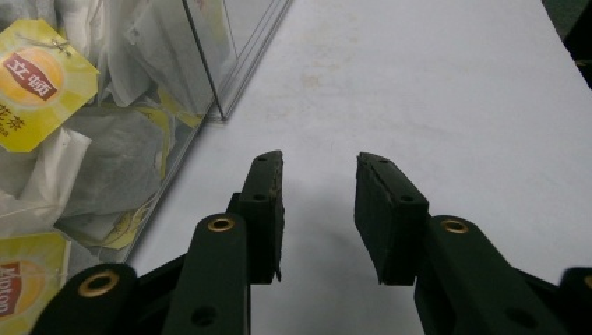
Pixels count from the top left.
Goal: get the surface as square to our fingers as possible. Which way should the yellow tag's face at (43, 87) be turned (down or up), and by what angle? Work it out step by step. Normal (right, down, forward): (0.25, 0.02, -0.97)
Fingers: (-0.01, -0.31, 0.95)
Result: Turn it 17 degrees down
